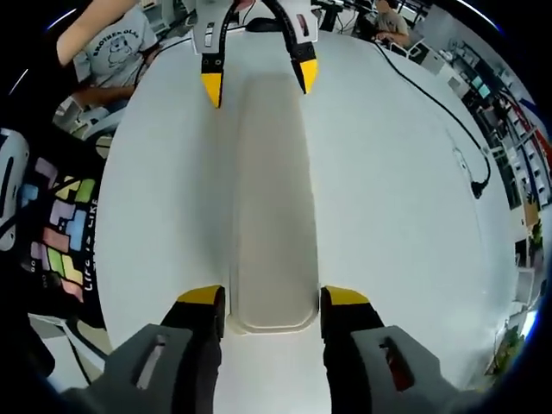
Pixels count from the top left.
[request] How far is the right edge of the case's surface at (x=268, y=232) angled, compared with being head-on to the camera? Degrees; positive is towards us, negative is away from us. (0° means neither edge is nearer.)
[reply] -1
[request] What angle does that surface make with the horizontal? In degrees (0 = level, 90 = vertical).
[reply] 6°
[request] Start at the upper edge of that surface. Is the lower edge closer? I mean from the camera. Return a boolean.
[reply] true
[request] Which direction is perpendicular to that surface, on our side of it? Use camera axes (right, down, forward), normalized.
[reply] x=0.06, y=-0.39, z=-0.92
